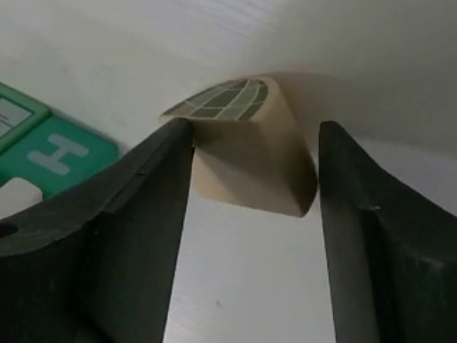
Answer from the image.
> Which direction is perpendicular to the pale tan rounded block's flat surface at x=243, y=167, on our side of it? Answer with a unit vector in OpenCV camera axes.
(-0.52, 0.65, -0.55)
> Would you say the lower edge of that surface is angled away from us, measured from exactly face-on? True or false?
True
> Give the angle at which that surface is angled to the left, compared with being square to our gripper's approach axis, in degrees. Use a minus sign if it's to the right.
28
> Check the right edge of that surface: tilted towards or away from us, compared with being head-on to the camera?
Towards
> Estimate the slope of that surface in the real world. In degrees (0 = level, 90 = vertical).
8°
